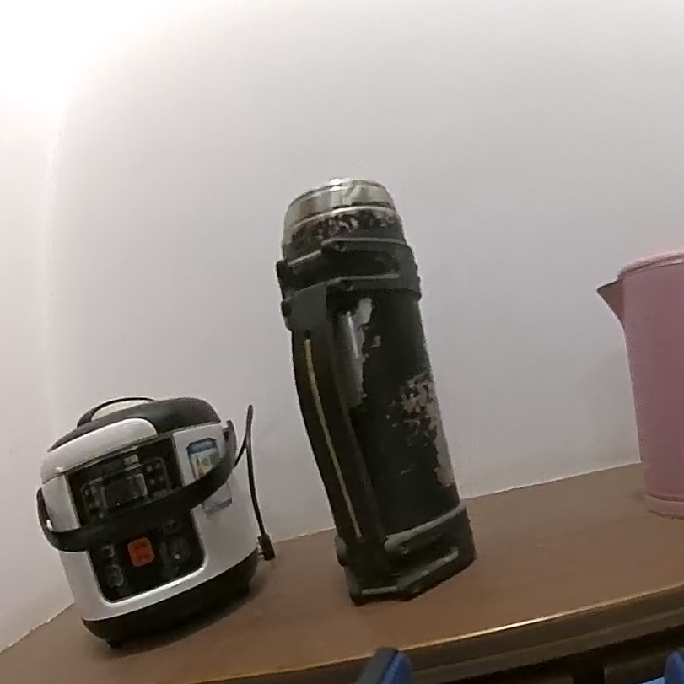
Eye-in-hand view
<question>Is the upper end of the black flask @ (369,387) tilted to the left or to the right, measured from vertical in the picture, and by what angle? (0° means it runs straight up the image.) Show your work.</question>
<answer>Ends: upper (341,178); lower (413,596)
Result: To the left by 10 degrees</answer>
